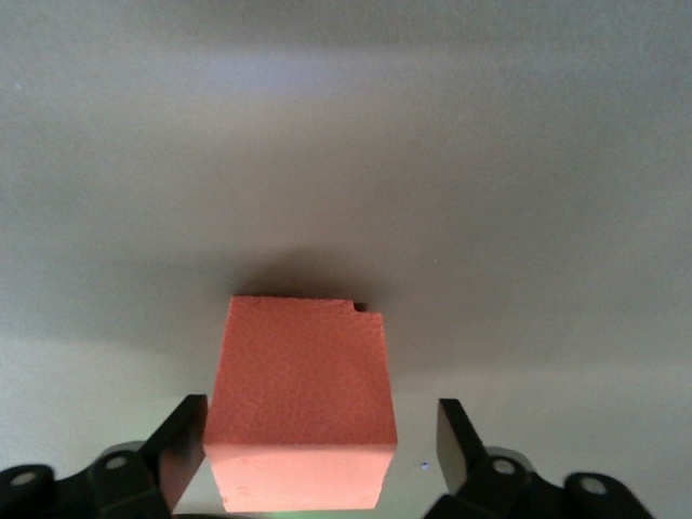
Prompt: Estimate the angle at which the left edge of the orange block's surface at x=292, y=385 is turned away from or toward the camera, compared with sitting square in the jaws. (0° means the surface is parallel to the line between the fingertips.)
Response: toward the camera by 7°

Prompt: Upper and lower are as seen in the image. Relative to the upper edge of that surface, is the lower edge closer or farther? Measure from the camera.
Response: closer

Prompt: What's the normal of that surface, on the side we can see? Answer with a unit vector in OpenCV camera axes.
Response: [0.10, -0.71, -0.70]

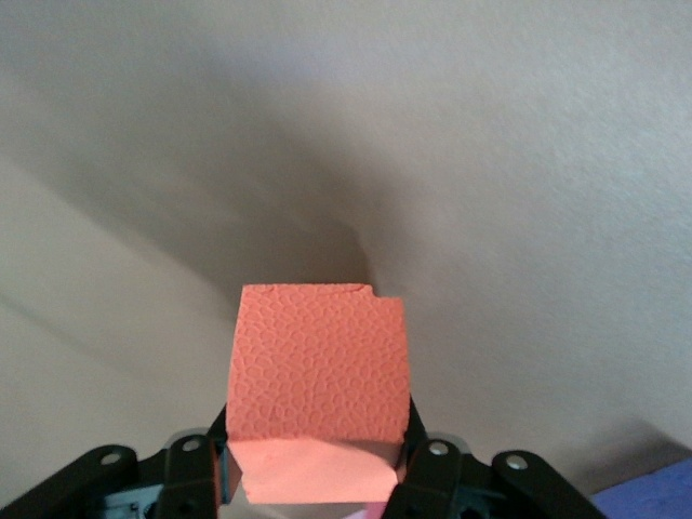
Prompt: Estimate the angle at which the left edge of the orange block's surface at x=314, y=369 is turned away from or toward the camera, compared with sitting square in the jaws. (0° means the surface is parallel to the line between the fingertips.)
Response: toward the camera by 3°

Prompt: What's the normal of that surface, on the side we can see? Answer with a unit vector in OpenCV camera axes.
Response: [0.03, -0.62, -0.78]

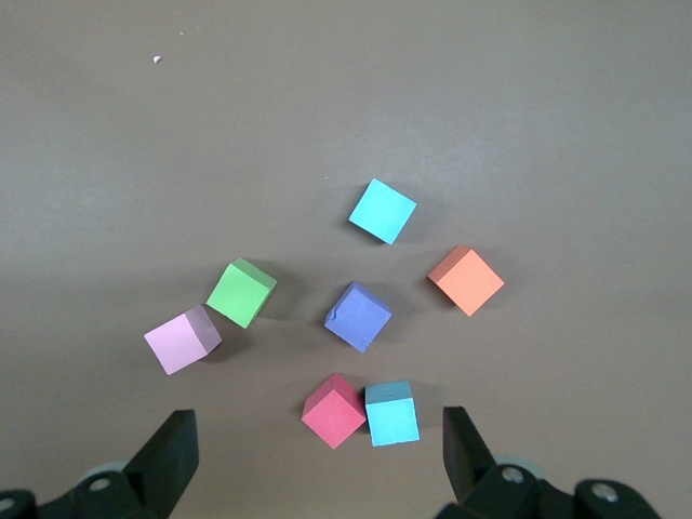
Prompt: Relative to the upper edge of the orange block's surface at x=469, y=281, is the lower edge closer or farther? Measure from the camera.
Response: farther

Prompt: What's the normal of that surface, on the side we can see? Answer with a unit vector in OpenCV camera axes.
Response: [-0.03, 0.09, -1.00]

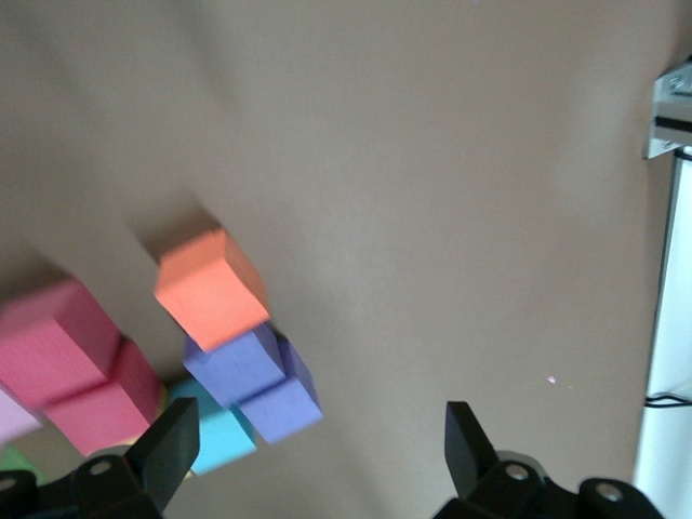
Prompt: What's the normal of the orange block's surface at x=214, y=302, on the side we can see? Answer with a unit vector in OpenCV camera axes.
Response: [0.25, 0.40, -0.88]

